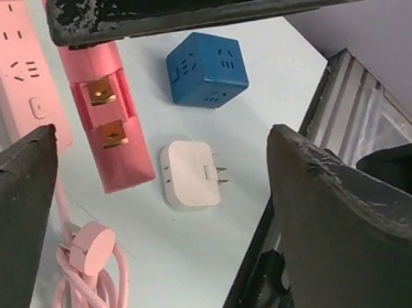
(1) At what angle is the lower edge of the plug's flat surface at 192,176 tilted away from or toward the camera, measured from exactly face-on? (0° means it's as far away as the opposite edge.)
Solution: toward the camera by 19°
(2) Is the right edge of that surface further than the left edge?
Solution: yes
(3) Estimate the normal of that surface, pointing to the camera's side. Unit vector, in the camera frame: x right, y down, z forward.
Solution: x=0.58, y=-0.31, z=-0.75
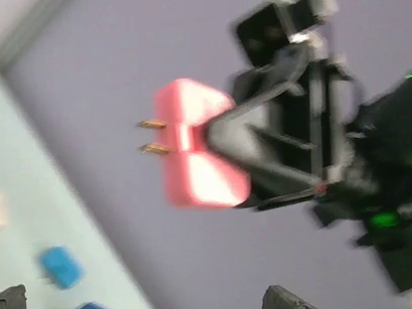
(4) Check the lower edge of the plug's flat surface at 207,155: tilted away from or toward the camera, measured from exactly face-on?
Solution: toward the camera
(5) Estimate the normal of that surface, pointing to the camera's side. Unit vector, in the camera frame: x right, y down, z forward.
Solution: x=0.78, y=-0.21, z=-0.59
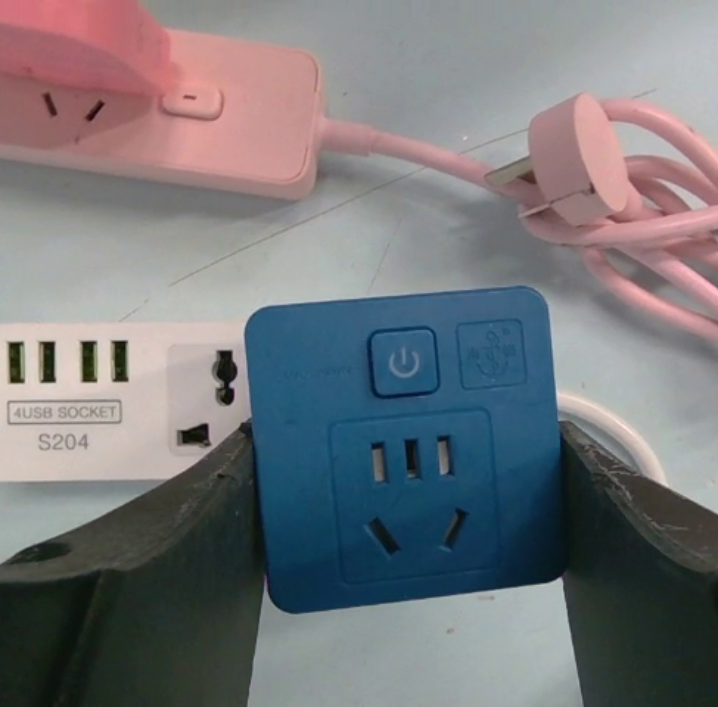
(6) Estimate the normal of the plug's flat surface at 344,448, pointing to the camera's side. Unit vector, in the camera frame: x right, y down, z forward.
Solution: x=-0.02, y=-0.04, z=-1.00
